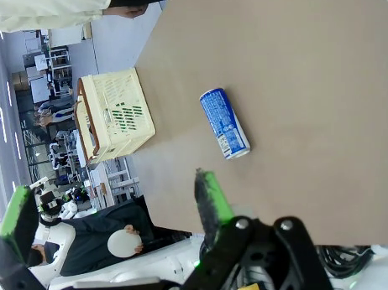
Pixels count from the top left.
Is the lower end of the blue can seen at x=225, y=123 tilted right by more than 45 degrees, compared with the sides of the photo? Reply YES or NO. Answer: NO
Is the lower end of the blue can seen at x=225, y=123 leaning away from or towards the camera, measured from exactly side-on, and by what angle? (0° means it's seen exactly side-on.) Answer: towards by 13 degrees
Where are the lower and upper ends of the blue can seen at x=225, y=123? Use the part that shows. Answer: x=238, y=156 and x=210, y=90
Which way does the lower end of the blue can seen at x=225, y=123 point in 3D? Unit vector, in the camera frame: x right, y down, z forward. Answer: x=0.35, y=0.91, z=-0.20
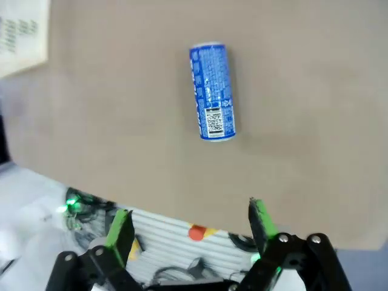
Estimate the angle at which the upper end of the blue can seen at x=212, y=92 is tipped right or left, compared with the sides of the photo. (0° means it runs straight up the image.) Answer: left by 5 degrees
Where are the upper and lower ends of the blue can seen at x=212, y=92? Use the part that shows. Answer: x=207, y=42 and x=216, y=141
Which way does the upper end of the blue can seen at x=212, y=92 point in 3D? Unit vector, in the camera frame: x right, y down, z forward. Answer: x=-0.10, y=-0.97, z=-0.24
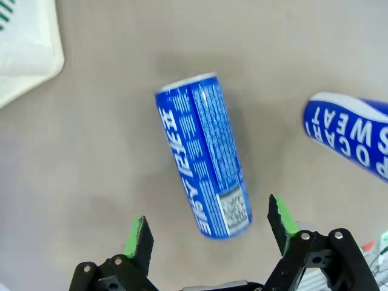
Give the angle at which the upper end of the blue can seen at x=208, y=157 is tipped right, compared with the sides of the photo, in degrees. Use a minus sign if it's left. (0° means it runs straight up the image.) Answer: -14
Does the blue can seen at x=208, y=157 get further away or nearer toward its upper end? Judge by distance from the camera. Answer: nearer
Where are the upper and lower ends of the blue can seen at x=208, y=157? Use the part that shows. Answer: x=188, y=78 and x=227, y=237
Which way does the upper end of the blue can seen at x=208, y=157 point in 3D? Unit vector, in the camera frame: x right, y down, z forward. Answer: x=-0.25, y=-0.94, z=-0.23
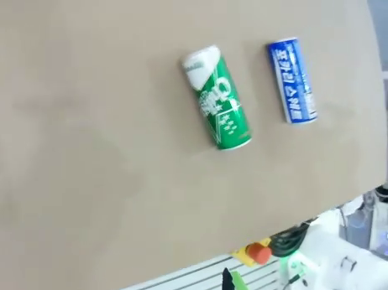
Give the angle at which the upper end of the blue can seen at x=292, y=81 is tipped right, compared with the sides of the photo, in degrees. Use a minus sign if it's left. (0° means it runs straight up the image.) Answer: -16
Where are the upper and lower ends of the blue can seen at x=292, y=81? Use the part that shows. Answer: x=279, y=40 and x=303, y=123
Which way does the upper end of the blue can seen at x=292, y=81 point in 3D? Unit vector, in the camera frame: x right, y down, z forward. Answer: x=-0.30, y=-0.94, z=-0.19
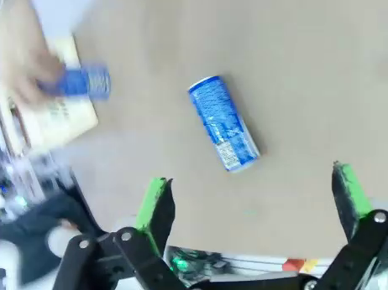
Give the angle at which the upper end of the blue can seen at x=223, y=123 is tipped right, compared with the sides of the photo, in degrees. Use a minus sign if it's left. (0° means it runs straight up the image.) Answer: -27
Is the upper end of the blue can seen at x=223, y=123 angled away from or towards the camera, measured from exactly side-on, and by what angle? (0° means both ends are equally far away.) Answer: away by 1 degree
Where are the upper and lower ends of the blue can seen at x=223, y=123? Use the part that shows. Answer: x=201, y=80 and x=245, y=167
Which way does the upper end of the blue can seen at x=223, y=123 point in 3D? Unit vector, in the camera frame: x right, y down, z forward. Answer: x=-0.45, y=-0.90, z=0.00
